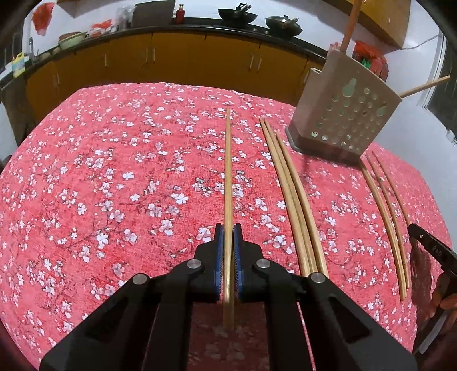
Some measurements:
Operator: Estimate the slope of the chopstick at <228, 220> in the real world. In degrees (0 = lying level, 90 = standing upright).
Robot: 3 degrees.
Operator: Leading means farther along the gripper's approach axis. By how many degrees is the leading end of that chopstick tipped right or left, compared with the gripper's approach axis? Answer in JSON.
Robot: {"direction": "none", "degrees": 0}
